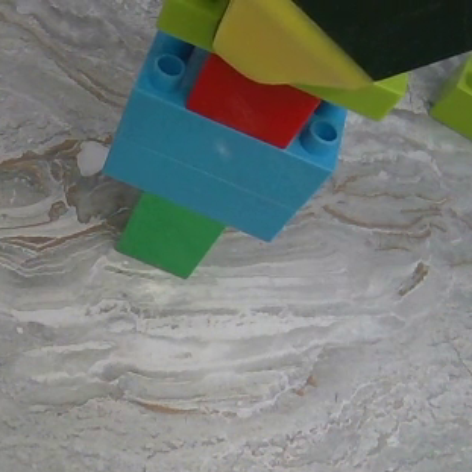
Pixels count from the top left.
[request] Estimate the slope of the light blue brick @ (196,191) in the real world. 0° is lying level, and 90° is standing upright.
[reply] 3 degrees.
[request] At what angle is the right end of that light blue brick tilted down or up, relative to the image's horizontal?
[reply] 23 degrees down.
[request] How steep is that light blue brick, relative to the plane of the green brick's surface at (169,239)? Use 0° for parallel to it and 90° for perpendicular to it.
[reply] 2 degrees.
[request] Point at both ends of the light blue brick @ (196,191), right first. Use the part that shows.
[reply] (285,228) and (109,154)
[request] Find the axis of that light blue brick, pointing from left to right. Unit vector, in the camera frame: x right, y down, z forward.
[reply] x=0.90, y=0.41, z=0.13
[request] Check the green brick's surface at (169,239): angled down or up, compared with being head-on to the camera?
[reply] Down.
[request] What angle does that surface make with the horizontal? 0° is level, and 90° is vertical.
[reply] 89 degrees.
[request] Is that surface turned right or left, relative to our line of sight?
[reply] Left.
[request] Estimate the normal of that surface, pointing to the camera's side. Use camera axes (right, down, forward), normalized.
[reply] x=-0.19, y=0.73, z=-0.66
